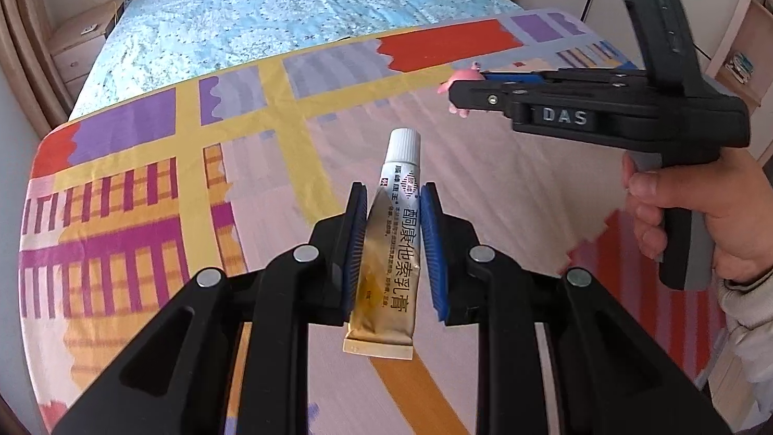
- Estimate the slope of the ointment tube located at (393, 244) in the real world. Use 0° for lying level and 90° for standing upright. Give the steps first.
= Ends: upper (409, 128); lower (375, 357)
Axis, lower to upper (right, down, forward): (0.14, -0.87, 0.47)
Up: (0.08, -0.43, -0.90)
Result: 2°
